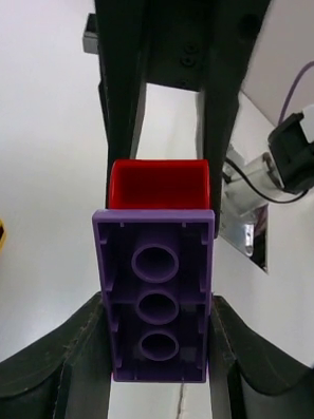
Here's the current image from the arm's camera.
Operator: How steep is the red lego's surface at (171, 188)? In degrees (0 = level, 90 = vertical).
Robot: 55 degrees
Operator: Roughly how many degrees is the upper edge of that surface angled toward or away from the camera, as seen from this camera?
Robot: 3 degrees away
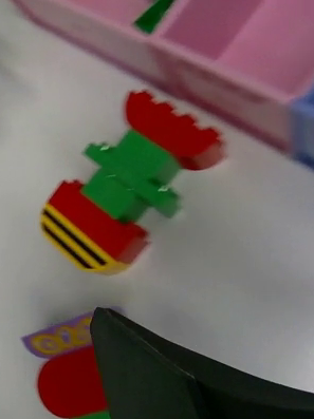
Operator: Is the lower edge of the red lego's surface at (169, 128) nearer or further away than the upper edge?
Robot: nearer
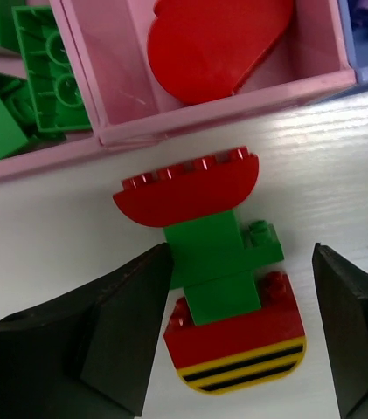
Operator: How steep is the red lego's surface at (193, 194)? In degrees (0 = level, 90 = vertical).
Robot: 1 degree
